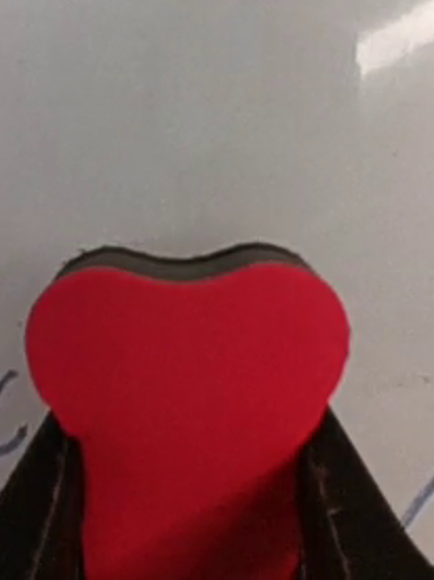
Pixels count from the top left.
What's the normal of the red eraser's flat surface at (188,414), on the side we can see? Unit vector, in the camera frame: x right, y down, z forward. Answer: (0.00, 0.24, -0.97)
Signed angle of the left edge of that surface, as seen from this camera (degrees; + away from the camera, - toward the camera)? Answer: 2
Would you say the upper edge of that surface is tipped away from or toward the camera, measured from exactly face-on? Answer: toward
